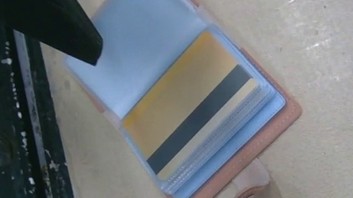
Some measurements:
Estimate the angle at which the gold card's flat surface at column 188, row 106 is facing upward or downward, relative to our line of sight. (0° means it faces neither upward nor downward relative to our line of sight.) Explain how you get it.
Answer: Normal (right, down, forward): [-0.54, -0.24, -0.81]
Result: upward by 15 degrees
